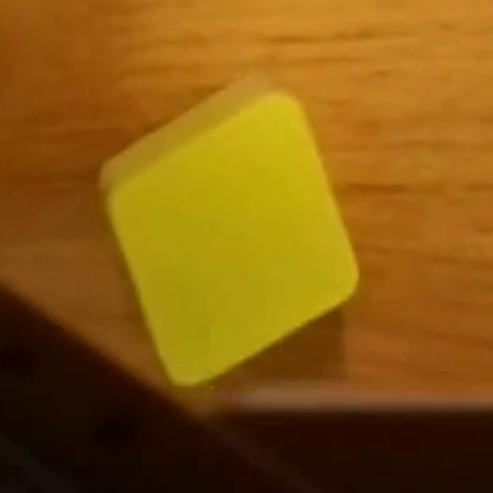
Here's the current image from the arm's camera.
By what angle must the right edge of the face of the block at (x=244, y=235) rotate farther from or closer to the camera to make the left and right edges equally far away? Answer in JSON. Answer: {"turn": "closer", "degrees": 5}
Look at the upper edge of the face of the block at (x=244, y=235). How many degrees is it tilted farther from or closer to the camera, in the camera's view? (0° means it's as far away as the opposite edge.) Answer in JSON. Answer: {"direction": "closer", "degrees": 8}
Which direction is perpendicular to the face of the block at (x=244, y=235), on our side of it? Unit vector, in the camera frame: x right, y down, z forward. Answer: (0.08, 0.15, -0.98)
